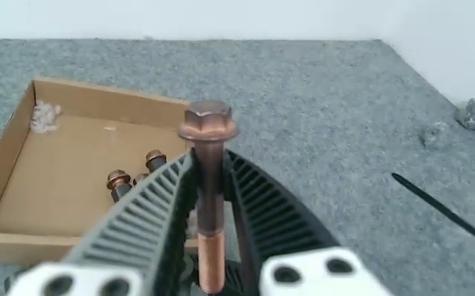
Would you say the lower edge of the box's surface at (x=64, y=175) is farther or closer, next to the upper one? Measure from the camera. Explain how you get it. Normal (right, down, forward): [0.33, -0.61, -0.72]
Result: Closer
